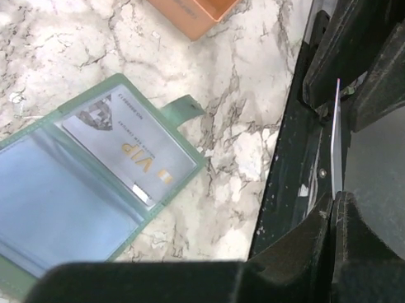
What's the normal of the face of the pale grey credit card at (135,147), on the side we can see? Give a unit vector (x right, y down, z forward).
(0.48, -0.24, -0.84)
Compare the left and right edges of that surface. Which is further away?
the right edge
